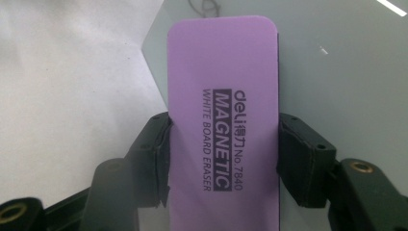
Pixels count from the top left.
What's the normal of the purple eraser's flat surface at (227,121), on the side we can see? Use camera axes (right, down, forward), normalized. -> x=-0.14, y=-0.02, z=-0.99
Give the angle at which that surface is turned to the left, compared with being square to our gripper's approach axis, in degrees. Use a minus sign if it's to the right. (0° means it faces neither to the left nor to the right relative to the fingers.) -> 9
